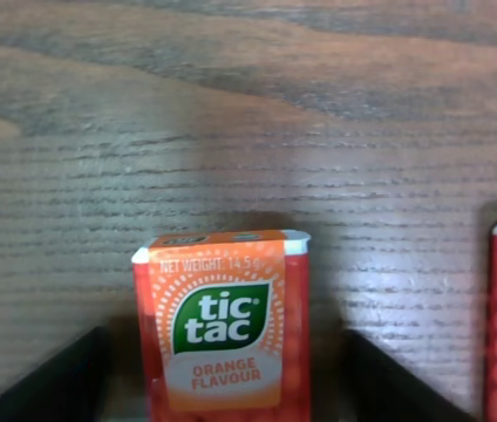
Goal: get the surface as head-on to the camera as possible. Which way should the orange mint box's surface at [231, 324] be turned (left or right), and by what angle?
Turn it left by 1°
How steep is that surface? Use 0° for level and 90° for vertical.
0°
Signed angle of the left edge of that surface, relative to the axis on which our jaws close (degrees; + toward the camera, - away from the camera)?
3
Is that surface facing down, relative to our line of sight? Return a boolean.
True
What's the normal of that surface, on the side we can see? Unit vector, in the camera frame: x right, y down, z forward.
x=0.07, y=0.09, z=-0.99
